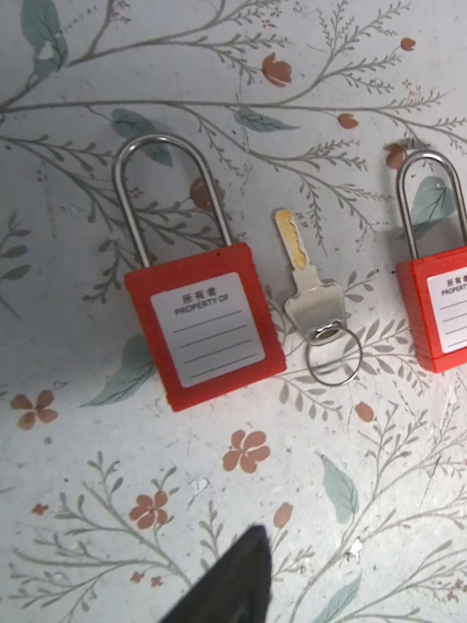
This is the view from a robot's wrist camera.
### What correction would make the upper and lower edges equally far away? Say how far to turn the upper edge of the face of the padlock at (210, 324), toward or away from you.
turn it 3° away from me

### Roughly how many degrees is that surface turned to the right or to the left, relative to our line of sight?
5° to the left

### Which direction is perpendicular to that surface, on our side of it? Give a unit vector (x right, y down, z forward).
x=-0.04, y=0.03, z=-1.00

